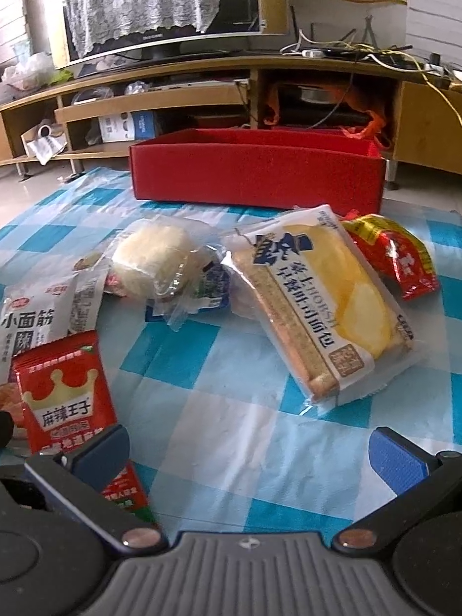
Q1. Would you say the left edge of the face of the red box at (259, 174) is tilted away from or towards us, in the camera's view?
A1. away

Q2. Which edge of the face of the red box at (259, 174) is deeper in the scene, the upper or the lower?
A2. lower

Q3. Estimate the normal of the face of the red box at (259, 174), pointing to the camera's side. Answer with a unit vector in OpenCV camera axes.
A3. x=-0.26, y=0.56, z=-0.79

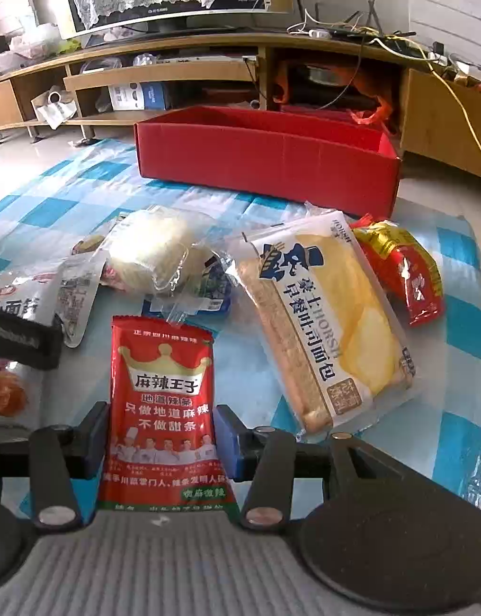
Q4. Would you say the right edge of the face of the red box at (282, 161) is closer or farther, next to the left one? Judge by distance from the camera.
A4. closer

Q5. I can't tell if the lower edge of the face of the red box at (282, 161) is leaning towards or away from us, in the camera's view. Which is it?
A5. away

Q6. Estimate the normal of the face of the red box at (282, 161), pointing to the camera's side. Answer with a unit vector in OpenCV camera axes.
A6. x=-0.28, y=0.62, z=-0.73

